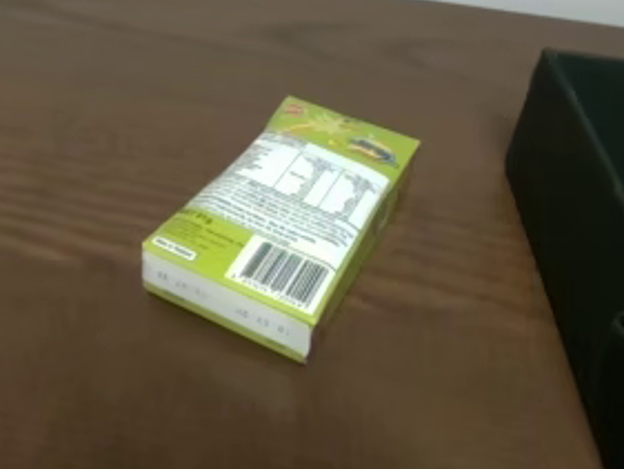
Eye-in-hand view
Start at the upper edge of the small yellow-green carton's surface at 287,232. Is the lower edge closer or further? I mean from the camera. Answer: Closer.
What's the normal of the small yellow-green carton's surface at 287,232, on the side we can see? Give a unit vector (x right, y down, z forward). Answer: x=0.16, y=-0.71, z=-0.69
